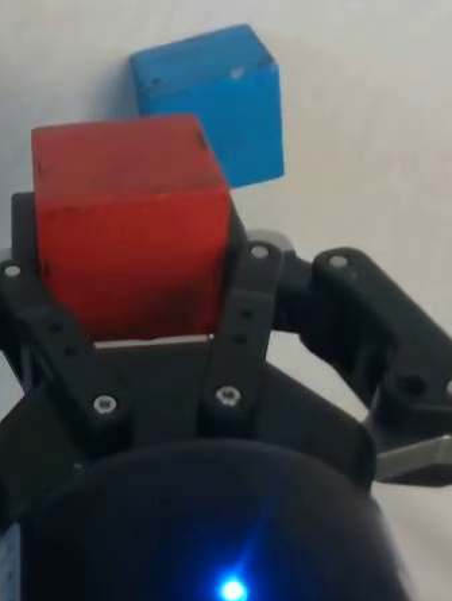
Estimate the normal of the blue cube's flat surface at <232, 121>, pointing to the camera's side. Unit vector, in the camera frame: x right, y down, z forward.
x=0.16, y=0.62, z=-0.77

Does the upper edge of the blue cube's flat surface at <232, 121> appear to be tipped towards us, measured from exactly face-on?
Yes.

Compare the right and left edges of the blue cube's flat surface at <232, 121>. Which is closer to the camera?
Left.

